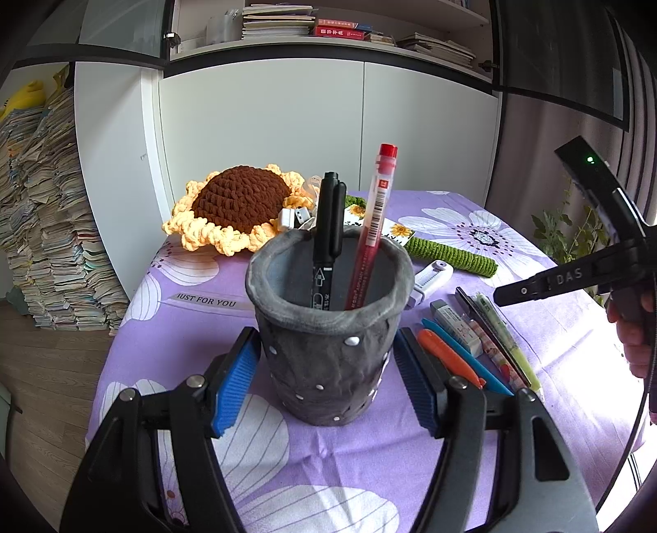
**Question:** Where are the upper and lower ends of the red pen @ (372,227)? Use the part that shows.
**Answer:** (390,144) and (351,310)

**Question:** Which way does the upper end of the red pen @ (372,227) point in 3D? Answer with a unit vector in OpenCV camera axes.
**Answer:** [0.19, -0.93, -0.33]

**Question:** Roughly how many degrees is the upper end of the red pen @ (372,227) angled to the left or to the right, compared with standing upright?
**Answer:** 7° to the right

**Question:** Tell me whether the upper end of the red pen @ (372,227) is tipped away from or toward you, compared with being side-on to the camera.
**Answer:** Toward me

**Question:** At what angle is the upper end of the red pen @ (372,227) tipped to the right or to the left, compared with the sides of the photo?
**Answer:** 13° to the right

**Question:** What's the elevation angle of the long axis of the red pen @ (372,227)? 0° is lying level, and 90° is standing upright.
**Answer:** 71°

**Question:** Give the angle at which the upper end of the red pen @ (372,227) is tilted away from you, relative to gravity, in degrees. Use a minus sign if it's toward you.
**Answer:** 17

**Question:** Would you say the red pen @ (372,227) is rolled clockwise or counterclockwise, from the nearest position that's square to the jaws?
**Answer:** Clockwise

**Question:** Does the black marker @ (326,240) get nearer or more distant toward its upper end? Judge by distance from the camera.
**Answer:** Nearer

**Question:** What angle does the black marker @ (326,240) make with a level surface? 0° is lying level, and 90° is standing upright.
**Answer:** 69°

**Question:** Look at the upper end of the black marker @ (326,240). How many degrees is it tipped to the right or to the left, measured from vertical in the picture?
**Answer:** 6° to the right

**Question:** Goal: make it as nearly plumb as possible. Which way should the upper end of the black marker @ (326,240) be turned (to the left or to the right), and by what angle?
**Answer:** Turn it 5° to the left

